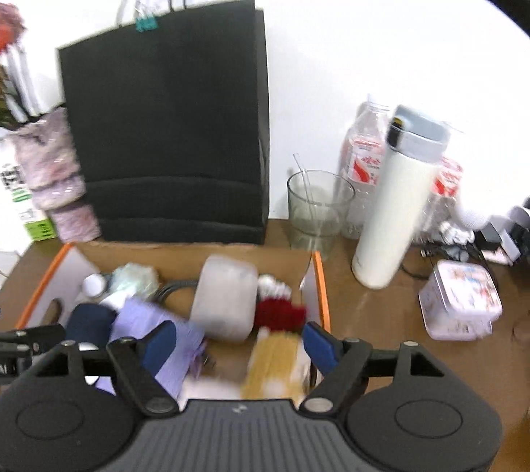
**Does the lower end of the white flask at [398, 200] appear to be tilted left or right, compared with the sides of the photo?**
Left

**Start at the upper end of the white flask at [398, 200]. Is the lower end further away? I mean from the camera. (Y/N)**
Y

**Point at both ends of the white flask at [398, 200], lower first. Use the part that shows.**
[366, 286] and [420, 112]

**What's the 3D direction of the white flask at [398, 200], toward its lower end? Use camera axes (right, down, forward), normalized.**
(0.00, 0.75, 0.66)

